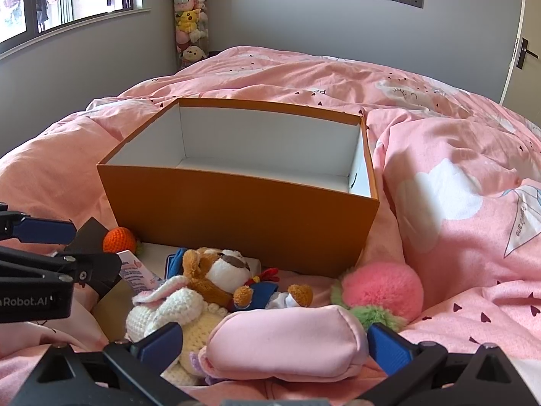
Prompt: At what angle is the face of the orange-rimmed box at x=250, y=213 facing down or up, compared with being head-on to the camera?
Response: down by 40 degrees

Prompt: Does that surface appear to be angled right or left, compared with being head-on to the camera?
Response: left

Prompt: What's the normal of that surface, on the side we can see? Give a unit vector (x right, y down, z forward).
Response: (-0.20, 0.60, -0.78)

